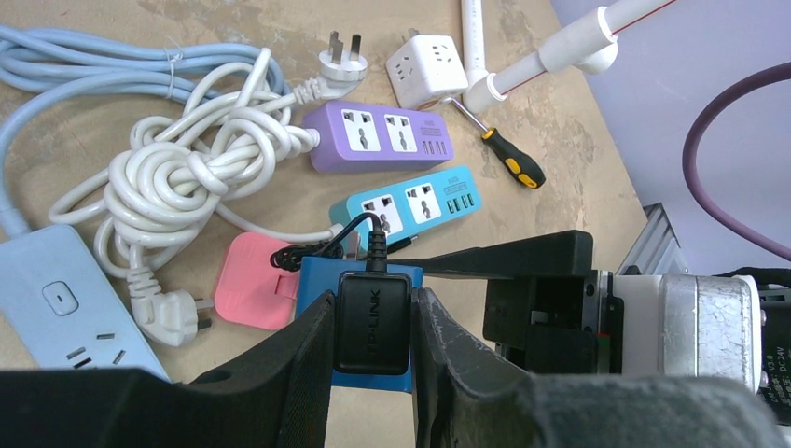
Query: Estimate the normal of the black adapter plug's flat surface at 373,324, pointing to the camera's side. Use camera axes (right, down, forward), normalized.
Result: (0.03, -0.24, -0.97)
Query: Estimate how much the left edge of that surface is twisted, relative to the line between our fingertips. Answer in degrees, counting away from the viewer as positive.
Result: -2
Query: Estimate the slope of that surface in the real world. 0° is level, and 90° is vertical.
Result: 33°
